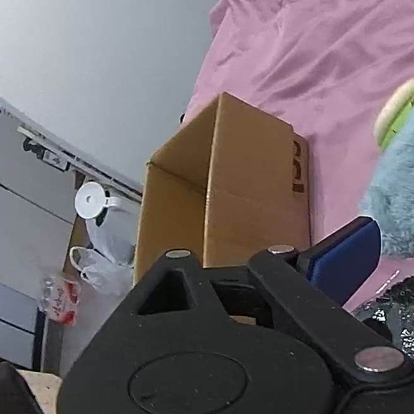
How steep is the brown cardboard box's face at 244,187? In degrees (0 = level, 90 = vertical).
84°.
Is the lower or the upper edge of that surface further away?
Upper.
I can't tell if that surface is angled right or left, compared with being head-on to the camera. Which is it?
Right.
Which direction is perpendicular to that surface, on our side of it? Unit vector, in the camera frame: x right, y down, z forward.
x=0.45, y=-0.35, z=-0.82
